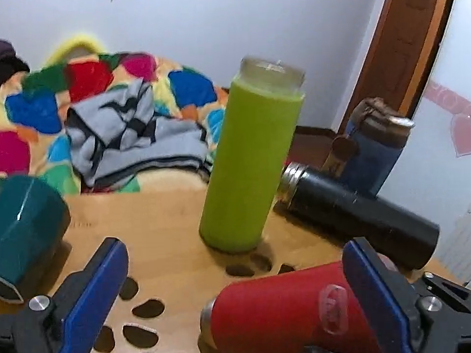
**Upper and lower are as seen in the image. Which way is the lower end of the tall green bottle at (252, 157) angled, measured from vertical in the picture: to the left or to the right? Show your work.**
Ends: lower (226, 251); upper (276, 62)
Result: To the left.

